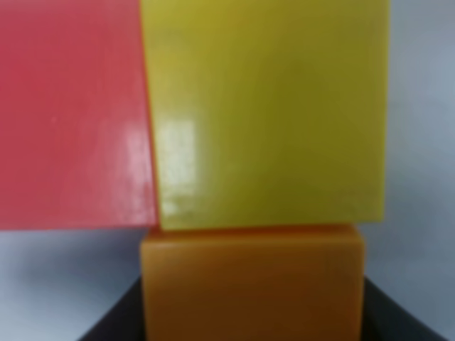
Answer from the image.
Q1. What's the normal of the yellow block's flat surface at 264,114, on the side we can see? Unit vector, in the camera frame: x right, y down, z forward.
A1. (-0.06, 0.16, -0.98)

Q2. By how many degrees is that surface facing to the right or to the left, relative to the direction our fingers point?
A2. 4 degrees to the left.

